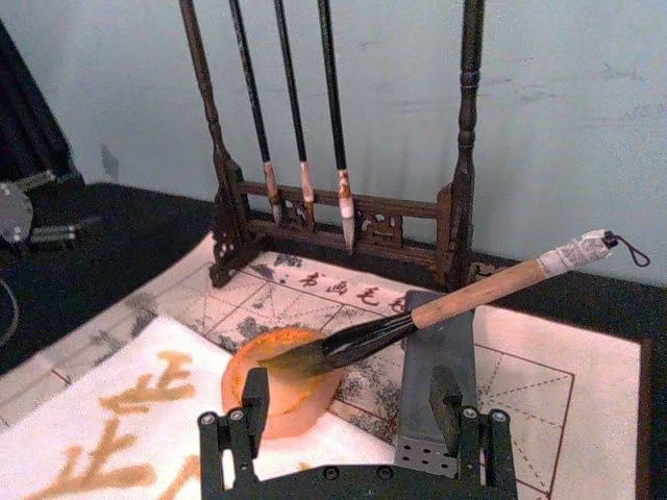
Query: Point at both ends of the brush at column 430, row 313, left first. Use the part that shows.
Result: column 264, row 379 and column 620, row 236
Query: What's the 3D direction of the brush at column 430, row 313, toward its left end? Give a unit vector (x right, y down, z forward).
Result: x=-0.76, y=0.43, z=0.48
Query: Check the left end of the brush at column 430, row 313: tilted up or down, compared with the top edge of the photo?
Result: Down
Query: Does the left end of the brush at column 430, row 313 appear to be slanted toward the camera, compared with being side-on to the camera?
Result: No
